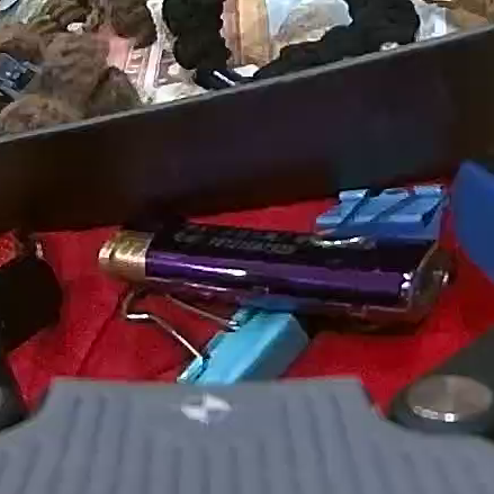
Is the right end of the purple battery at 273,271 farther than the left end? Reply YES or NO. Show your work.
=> Ends: right 446,285; left 100,248
Axis, left to right (right, down, forward): x=0.84, y=0.09, z=-0.53
Result: NO
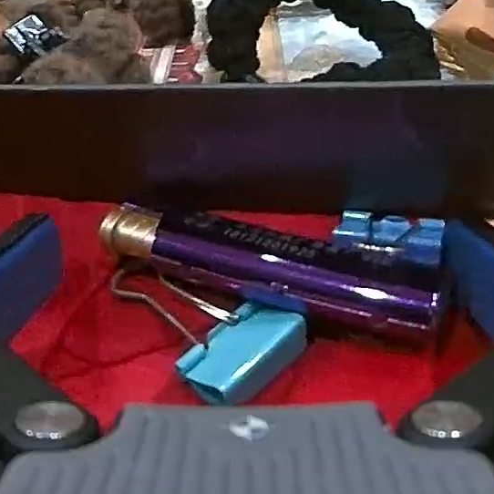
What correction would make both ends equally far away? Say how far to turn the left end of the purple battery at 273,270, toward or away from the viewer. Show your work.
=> Ends: left 103,219; right 445,311
Axis, right to left (right, down, forward): x=-0.90, y=-0.25, z=0.36
Result: Turn it toward the viewer by 19°
